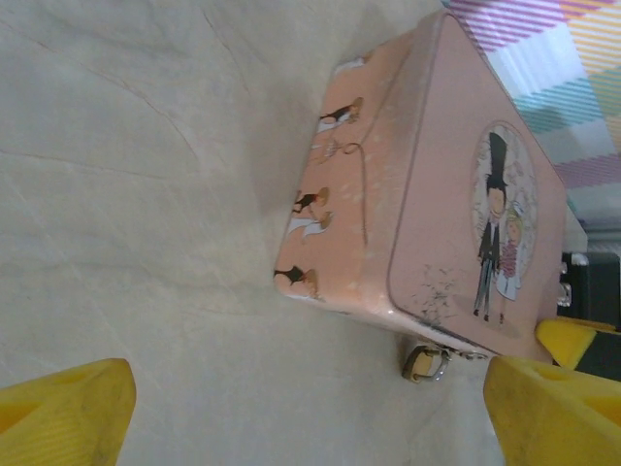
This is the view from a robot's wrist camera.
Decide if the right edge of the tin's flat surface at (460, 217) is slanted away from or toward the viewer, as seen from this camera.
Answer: Away.
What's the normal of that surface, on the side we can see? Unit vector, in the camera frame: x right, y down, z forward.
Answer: [0.66, -0.02, -0.75]
